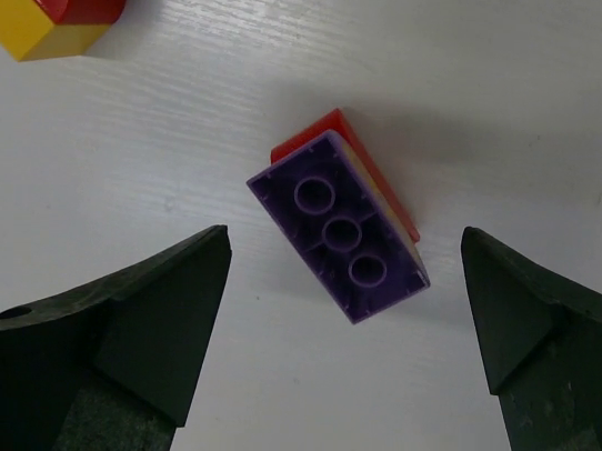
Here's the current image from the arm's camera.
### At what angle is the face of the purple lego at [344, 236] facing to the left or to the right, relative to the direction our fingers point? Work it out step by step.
Normal (right, down, forward): [-0.17, 0.43, -0.88]
Fingers: [0.09, -0.82, 0.56]
Result: 3 deg left.

